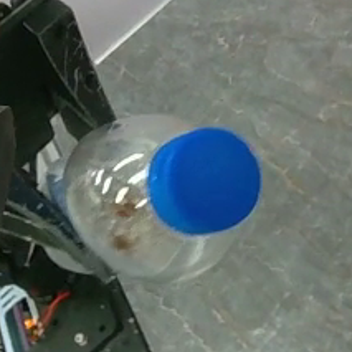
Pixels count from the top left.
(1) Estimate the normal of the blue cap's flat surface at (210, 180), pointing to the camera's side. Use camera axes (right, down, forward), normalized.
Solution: x=0.26, y=-0.06, z=-0.96
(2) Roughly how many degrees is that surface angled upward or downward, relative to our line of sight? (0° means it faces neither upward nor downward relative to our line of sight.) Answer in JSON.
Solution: {"direction": "up", "degrees": 3}
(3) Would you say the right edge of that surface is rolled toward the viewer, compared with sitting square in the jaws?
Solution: no
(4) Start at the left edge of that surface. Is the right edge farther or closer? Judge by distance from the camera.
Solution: farther
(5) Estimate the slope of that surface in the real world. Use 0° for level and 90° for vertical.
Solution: 54 degrees
